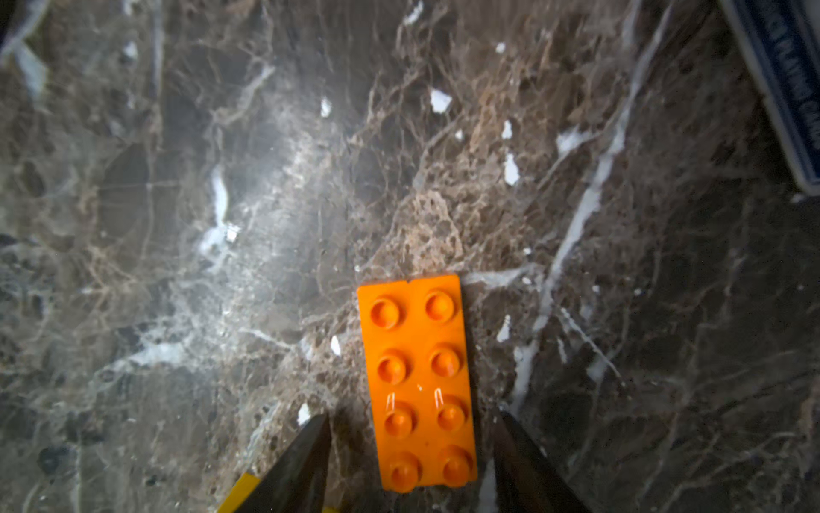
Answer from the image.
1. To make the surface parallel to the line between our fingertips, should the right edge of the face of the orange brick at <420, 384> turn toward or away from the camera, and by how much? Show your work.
Normal (right, down, forward): x=0.03, y=0.07, z=-1.00
Line between the fingertips: x=1.00, y=0.01, z=0.01
Result: Turn it 1 degree toward the camera
